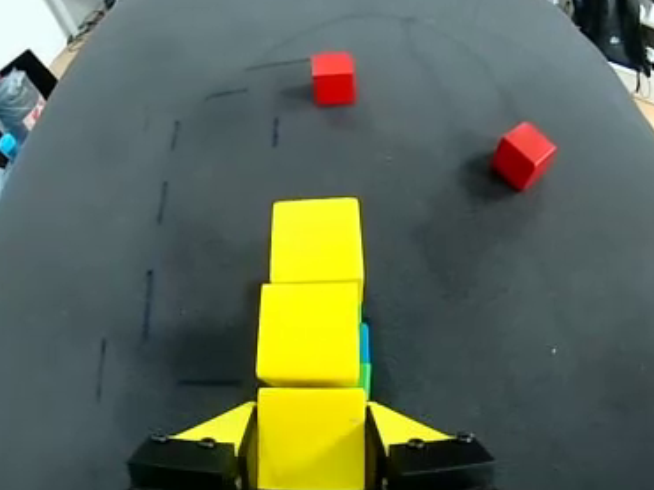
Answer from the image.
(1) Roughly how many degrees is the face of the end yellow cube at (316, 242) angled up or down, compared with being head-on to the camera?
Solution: 25° up
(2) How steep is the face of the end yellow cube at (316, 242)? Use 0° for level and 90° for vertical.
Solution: 3°
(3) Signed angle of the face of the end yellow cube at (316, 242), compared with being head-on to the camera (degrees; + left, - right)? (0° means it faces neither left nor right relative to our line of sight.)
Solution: 4
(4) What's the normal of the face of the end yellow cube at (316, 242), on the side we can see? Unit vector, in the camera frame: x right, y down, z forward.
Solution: (-0.03, -0.41, -0.91)
